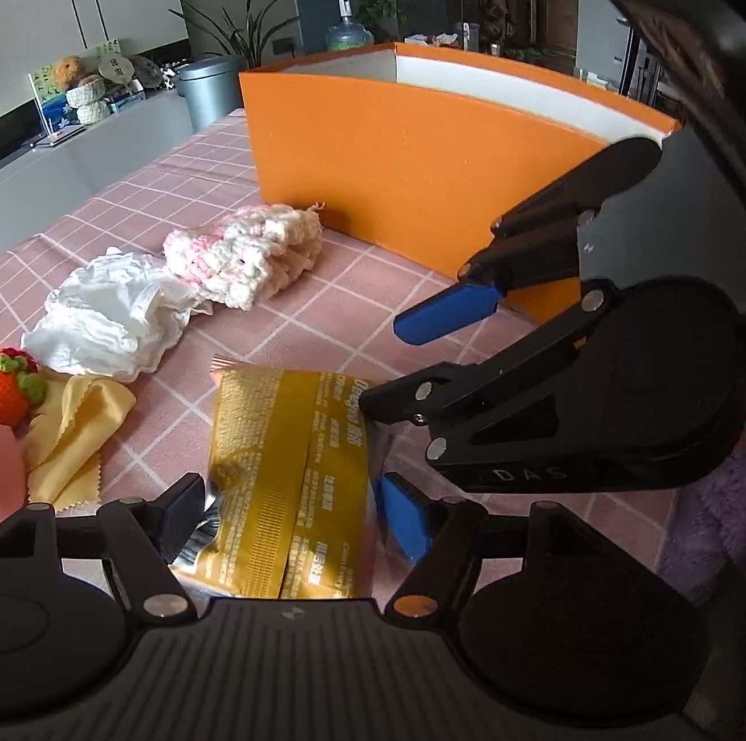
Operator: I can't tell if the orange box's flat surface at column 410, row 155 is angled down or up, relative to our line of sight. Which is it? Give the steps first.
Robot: Normal (right, down, forward): [-0.61, 0.61, -0.50]
Result: down
